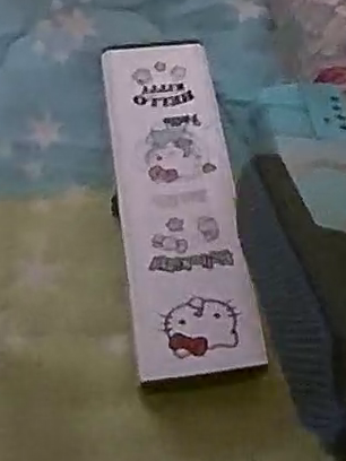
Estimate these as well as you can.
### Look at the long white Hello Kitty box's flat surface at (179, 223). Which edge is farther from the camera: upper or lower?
Upper

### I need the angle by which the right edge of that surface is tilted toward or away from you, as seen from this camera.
7 deg away

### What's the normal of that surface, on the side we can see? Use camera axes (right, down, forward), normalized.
x=0.11, y=-0.34, z=-0.93

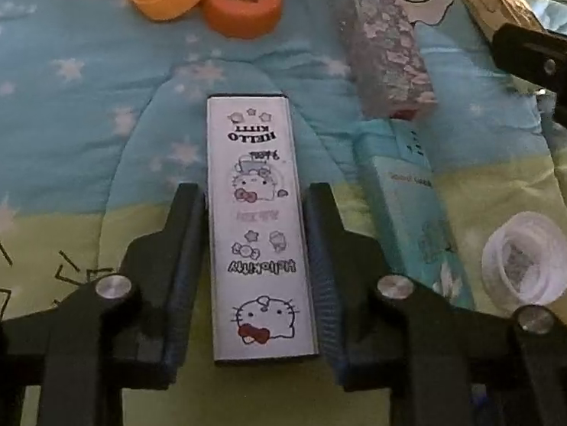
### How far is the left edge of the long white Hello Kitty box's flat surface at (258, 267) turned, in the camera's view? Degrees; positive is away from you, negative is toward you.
-9

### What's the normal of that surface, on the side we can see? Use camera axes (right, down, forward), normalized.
x=0.21, y=-0.27, z=-0.94

